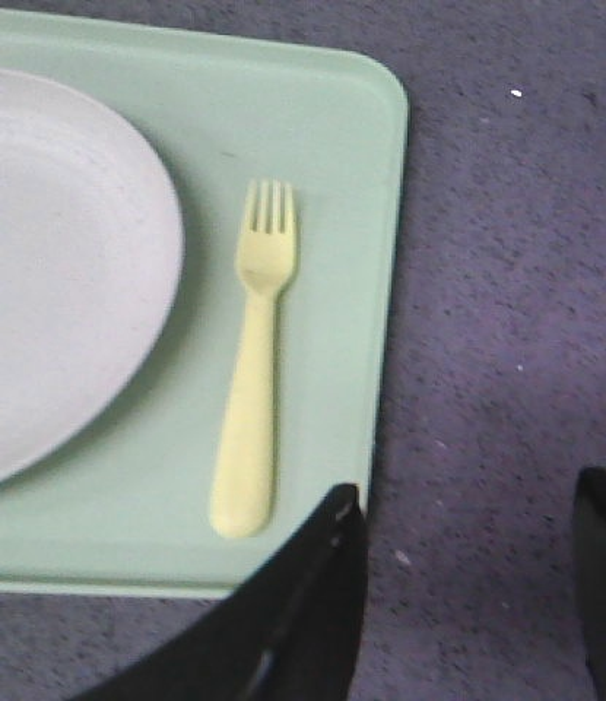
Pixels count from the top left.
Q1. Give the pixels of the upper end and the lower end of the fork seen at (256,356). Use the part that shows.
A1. (271,181) and (239,536)

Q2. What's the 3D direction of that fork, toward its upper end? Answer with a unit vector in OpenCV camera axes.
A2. (0.05, -0.92, 0.40)

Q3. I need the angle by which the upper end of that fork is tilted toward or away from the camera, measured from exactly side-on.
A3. 24° away

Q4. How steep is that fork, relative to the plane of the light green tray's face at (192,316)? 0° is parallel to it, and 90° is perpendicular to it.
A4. 1°

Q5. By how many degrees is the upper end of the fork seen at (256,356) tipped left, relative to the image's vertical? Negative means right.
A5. -5

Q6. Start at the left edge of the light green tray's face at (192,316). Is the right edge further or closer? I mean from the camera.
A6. closer

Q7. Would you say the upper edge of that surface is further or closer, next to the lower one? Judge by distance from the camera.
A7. further

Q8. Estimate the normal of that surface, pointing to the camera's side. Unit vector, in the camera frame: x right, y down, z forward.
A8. (-0.08, -0.38, -0.92)

